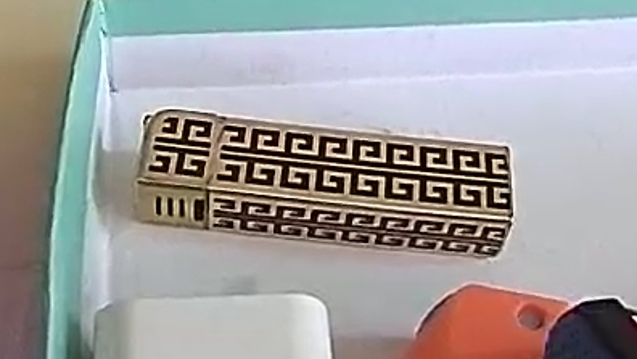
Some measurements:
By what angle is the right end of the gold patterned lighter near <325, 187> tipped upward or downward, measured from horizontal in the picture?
8 degrees downward.

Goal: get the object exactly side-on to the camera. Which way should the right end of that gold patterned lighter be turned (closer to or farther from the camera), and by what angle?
Turn it 3 degrees closer to the camera.

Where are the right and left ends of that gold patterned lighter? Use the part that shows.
<515, 210> and <136, 159>

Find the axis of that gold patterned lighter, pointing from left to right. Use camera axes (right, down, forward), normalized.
[0.99, 0.14, 0.04]

